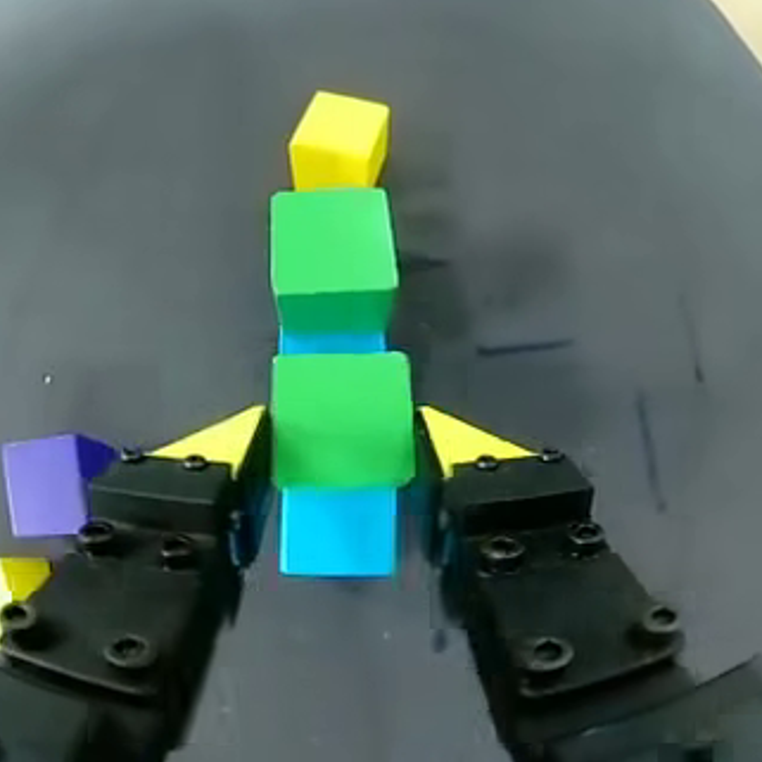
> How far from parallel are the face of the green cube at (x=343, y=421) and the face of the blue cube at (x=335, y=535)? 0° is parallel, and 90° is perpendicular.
2°
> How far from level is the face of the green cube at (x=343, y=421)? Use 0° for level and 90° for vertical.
2°
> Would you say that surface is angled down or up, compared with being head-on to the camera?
up
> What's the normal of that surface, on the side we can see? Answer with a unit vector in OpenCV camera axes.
x=0.08, y=-0.27, z=-0.96
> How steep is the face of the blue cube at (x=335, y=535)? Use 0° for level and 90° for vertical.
1°
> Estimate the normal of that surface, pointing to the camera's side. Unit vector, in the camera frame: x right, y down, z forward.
x=0.06, y=-0.23, z=-0.97
